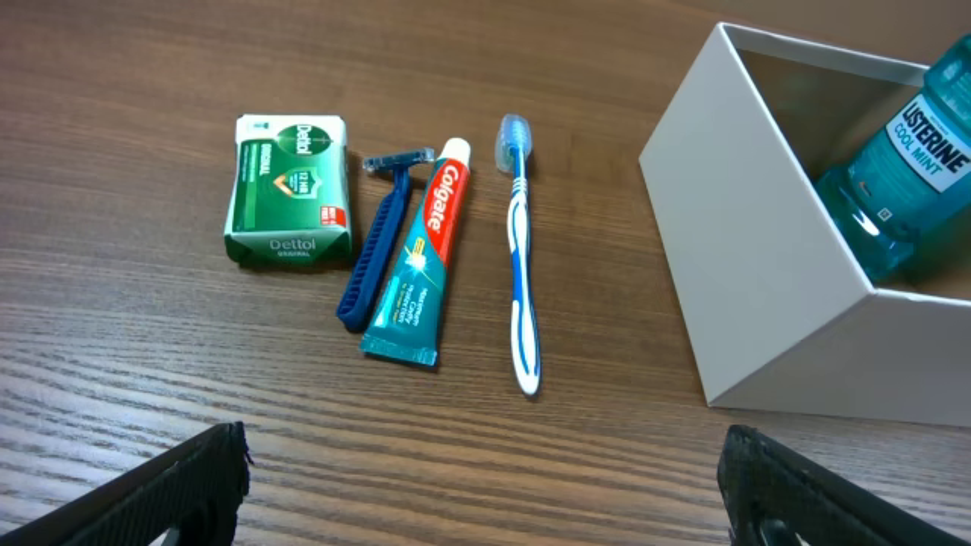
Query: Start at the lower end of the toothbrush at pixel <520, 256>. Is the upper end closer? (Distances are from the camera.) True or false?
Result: False.
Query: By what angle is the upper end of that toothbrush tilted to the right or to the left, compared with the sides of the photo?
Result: 3 degrees left.
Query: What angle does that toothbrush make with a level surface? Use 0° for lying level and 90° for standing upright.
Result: 3 degrees.
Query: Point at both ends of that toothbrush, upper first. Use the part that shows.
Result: <512, 114> and <527, 396>
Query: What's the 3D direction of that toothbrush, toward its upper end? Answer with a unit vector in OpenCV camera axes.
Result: [0.00, -0.84, 0.54]
